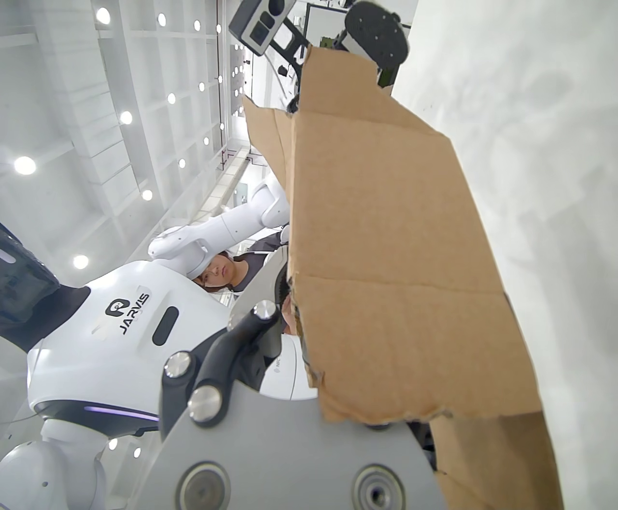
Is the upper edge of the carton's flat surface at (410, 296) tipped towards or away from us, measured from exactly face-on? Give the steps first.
Normal (right, down, forward): (0.12, -0.42, -0.90)
Result: away from us
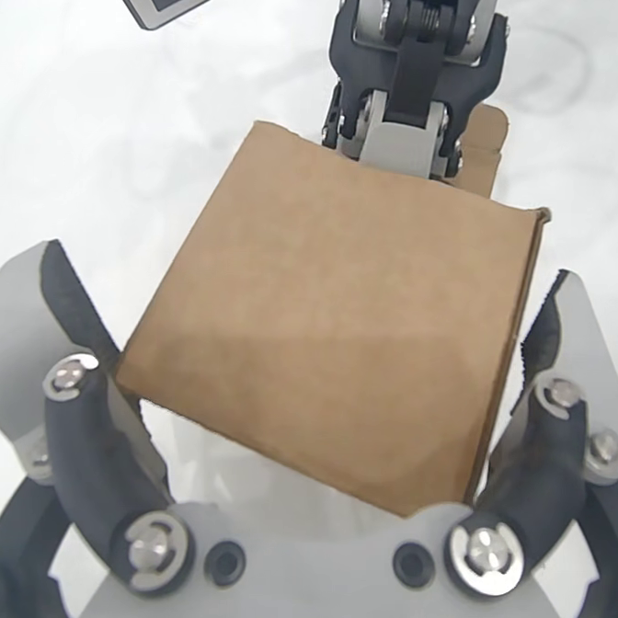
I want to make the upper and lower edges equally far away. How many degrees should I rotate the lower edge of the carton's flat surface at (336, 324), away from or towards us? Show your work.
Normal (right, down, forward): (-0.05, -0.35, -0.94)
Result: turn it 18 degrees away from us
